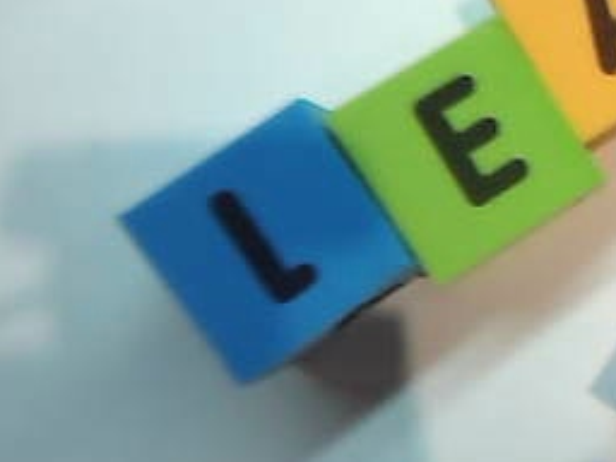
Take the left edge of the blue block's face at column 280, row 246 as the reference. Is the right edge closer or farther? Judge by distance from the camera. Closer.
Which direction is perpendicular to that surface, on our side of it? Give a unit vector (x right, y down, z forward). (-0.24, 0.02, -0.97)
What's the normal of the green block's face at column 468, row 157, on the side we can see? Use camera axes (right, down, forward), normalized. (-0.23, 0.01, -0.97)
